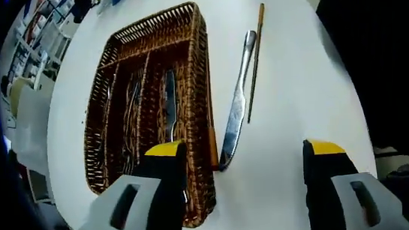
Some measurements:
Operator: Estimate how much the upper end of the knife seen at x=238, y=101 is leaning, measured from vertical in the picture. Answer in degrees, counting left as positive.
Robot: -10
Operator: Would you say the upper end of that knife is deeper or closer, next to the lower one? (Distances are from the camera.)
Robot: deeper
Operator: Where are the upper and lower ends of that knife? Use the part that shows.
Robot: x=251, y=30 and x=225, y=172
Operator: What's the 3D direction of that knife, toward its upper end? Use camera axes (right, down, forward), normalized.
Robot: x=0.23, y=-0.96, z=0.14
